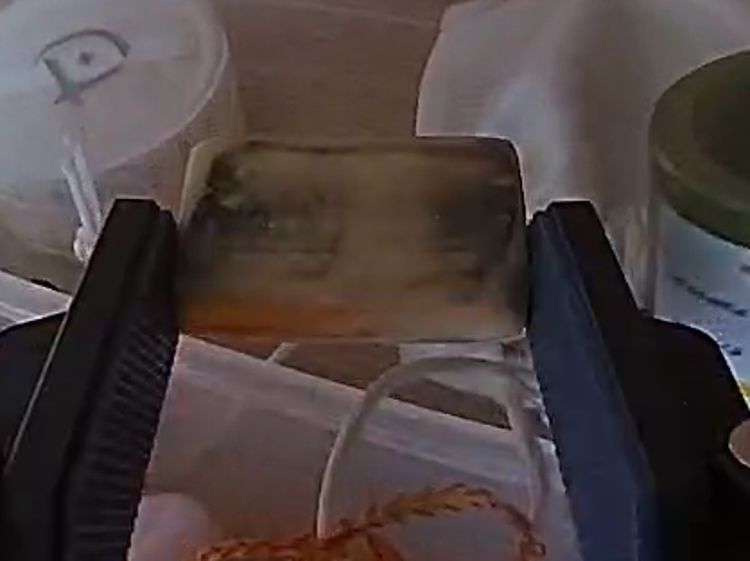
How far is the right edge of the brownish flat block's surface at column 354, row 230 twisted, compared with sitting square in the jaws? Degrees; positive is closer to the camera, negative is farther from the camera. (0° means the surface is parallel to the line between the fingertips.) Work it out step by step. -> Normal (right, down, forward): [0.01, -0.53, -0.85]
Line between the fingertips: [1.00, 0.00, 0.03]
Result: 1
